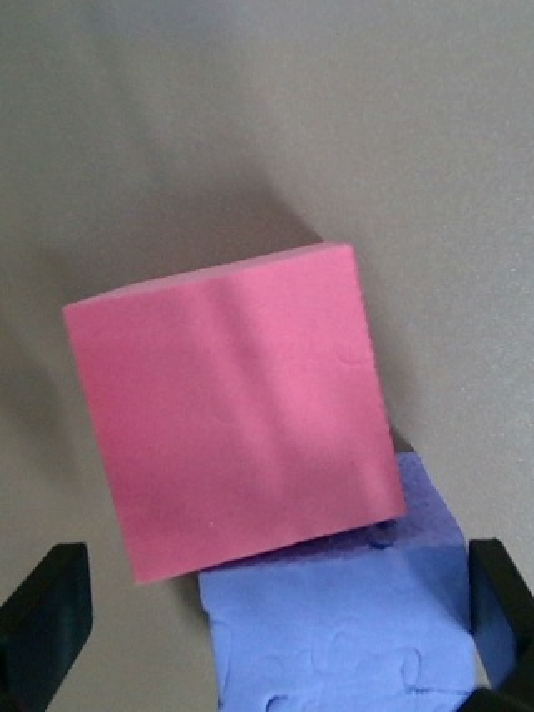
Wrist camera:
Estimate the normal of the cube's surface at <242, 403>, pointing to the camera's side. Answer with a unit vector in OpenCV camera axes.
[-0.01, 0.17, -0.99]
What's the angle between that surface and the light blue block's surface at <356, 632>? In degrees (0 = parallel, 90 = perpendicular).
3°.
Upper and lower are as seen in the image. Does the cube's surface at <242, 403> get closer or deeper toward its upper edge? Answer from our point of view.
Closer.
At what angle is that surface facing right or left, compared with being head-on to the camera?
3° left.
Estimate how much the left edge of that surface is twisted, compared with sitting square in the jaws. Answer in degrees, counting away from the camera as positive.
-4
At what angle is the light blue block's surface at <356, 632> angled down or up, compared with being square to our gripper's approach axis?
1° up.
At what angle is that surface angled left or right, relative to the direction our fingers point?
0°.
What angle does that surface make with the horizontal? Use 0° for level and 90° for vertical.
3°.
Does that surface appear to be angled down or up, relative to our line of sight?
Down.
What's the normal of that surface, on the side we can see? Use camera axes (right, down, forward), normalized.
[-0.07, 0.17, -0.98]
